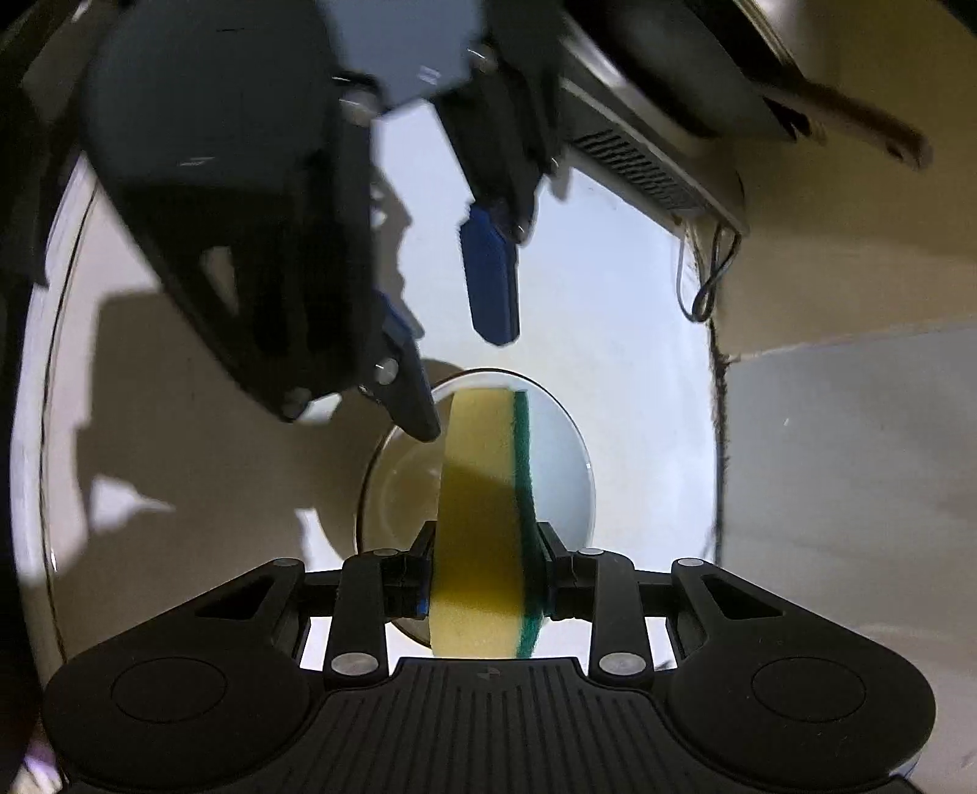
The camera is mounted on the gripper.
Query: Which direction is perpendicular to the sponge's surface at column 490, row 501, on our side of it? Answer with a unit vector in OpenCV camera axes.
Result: x=0.00, y=-0.81, z=-0.58
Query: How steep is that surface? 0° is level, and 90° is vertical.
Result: 55°
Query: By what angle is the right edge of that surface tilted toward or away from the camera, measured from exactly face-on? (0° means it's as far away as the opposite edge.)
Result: 0°
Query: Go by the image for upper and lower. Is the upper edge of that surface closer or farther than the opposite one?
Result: farther
